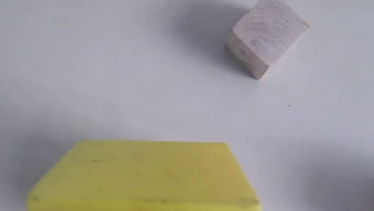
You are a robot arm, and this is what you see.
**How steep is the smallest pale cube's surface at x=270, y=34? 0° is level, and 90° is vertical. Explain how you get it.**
Normal (right, down, forward): [-0.02, -0.18, -0.98]
Up: [-0.02, -0.15, -0.99]
Result: 1°

